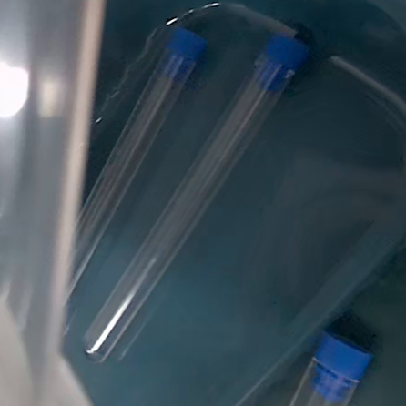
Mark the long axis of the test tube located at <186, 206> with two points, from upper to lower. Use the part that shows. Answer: <294, 38> and <90, 357>
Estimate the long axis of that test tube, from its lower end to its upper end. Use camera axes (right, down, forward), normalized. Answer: (0.53, -0.84, -0.09)
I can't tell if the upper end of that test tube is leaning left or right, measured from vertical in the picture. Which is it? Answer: right
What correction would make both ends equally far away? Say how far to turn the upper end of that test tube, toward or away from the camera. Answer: turn it 6 degrees away from the camera
